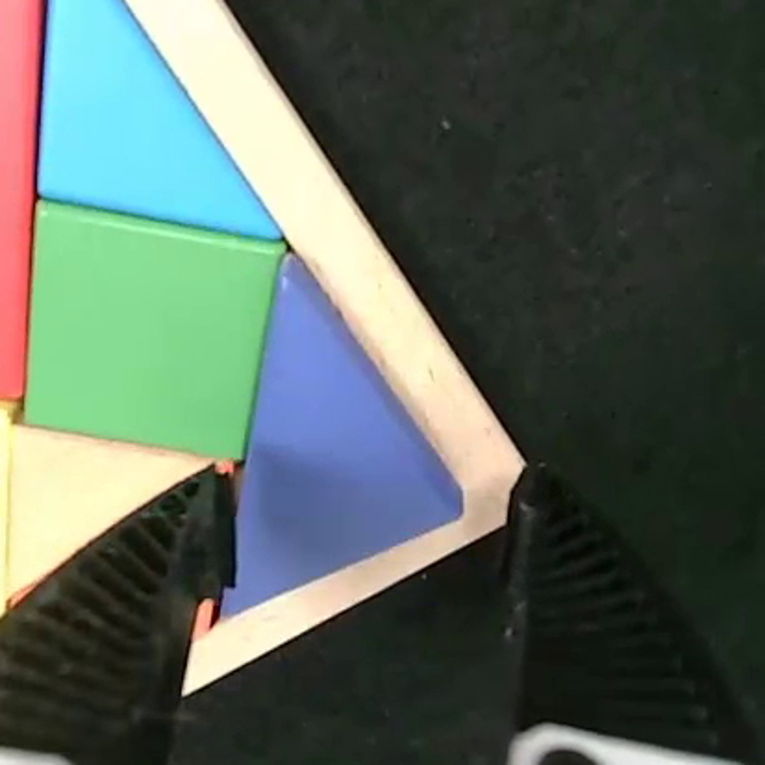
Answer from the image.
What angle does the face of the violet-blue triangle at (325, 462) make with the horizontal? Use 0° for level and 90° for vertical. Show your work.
Normal (right, down, forward): x=0.07, y=0.41, z=-0.91
Up: x=0.11, y=0.38, z=-0.92
Result: 3 degrees.

